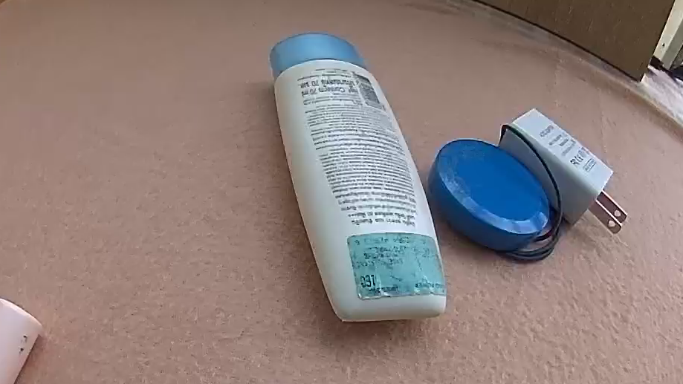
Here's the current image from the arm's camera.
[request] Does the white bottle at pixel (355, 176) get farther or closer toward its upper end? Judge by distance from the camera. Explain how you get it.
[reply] Ends: upper (308, 31); lower (391, 326)
Axis, lower to upper (right, down, forward): x=-0.17, y=-0.78, z=0.59
Result: Farther
